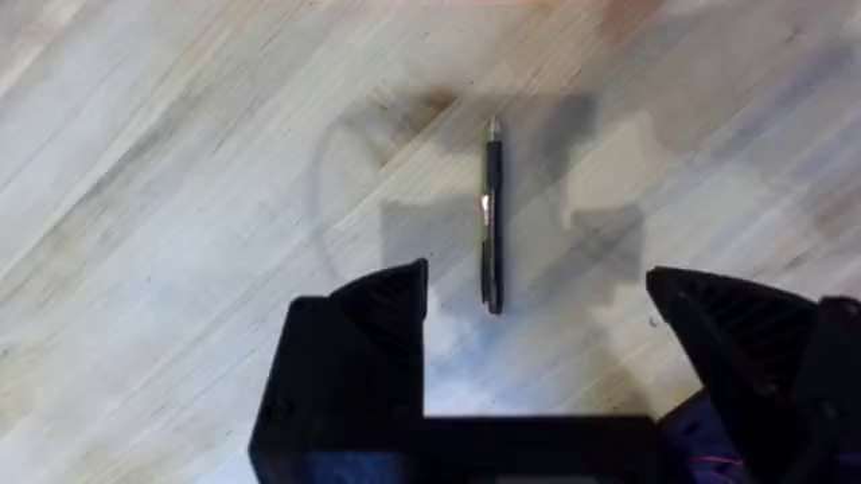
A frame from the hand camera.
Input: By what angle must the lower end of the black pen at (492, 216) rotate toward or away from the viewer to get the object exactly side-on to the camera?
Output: Turn it toward the viewer by 5°.
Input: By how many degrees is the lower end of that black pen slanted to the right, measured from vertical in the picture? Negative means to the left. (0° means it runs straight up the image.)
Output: 0
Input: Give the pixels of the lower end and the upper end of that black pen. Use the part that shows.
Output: (491, 313) and (493, 116)
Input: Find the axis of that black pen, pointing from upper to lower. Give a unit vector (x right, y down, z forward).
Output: [0.01, 0.99, 0.13]
